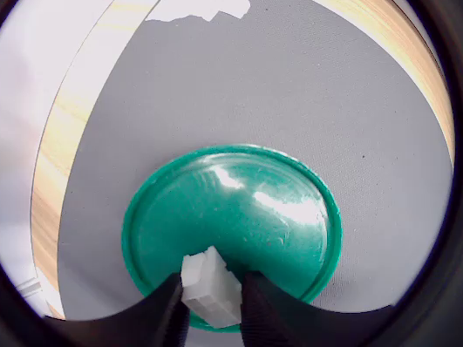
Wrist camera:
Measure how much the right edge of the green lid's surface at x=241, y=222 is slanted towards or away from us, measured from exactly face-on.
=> 0°
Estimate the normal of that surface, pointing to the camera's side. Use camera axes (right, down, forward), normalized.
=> x=-0.04, y=0.07, z=-1.00
